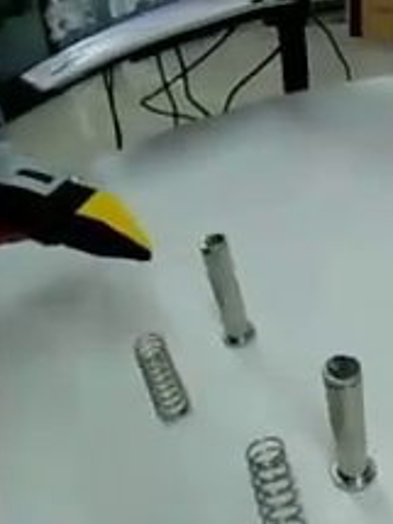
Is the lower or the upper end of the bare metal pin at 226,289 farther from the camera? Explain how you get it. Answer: Ends: upper 212,234; lower 241,345
Axis, lower to upper (right, down, forward): x=-0.26, y=-0.81, z=-0.53
Result: the lower end
